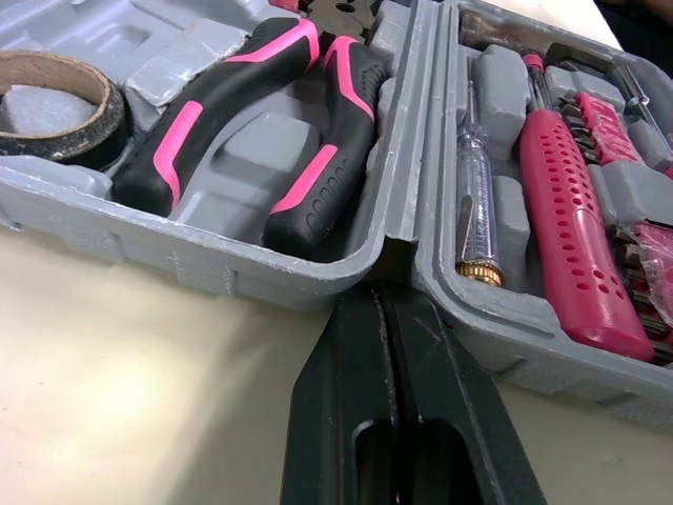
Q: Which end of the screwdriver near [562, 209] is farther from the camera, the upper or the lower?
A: Upper.
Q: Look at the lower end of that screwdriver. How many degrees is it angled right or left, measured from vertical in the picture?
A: Right by 15 deg.
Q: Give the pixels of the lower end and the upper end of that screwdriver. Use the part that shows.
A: [602, 365] and [522, 56]
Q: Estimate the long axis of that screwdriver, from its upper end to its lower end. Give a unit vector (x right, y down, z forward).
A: (-0.19, 0.73, -0.66)
